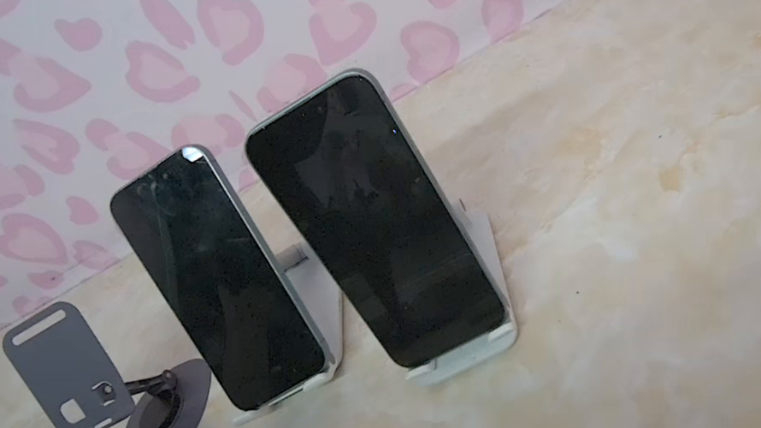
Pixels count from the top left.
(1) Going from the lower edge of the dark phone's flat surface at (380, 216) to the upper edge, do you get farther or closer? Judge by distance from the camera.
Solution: Closer
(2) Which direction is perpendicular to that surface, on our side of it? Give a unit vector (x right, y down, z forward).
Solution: x=-0.12, y=0.42, z=-0.90
